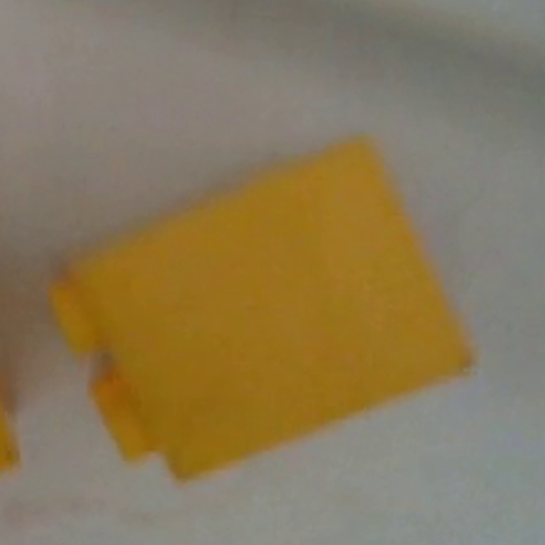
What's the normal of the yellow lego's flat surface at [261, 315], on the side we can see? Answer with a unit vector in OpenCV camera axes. [0.25, 0.05, -0.97]
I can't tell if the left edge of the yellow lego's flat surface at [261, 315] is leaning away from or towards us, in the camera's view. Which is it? towards us
